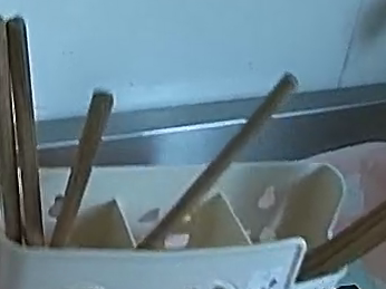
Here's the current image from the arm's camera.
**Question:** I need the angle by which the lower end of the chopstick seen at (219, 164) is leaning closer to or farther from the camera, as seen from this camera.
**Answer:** farther by 20 deg

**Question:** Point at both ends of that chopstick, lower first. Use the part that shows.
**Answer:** (143, 251) and (293, 76)

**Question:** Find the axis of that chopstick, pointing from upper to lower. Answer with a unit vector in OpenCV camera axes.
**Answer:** (-0.60, 0.72, 0.34)

